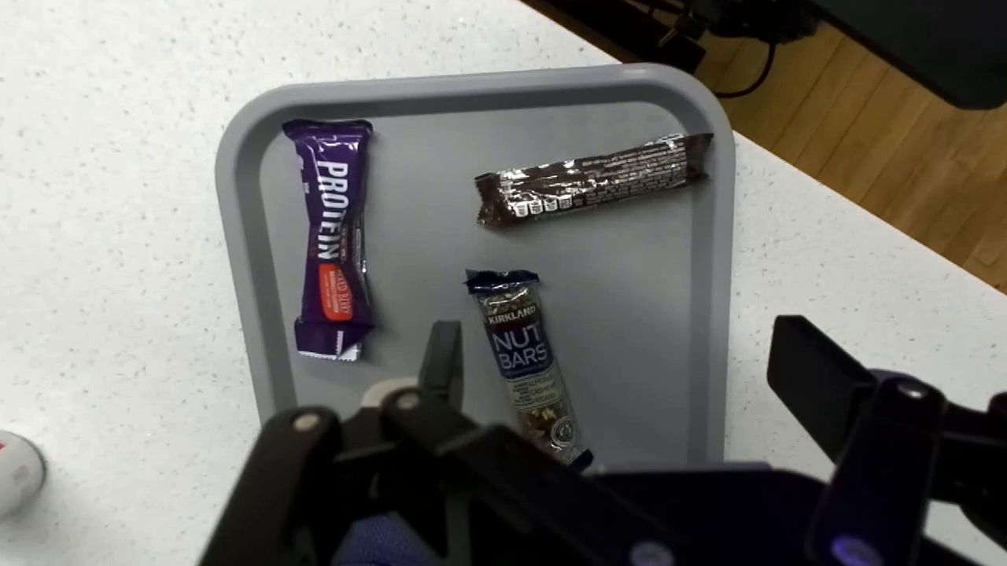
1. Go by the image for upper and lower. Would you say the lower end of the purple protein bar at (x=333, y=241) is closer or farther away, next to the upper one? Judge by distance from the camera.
Farther away
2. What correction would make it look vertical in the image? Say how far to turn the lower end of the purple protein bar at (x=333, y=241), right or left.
Turn it left by 1°
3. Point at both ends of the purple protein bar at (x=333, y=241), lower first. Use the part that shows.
(x=335, y=362) and (x=332, y=118)
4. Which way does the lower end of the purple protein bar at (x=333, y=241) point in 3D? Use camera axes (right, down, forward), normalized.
(-0.05, 0.98, 0.21)
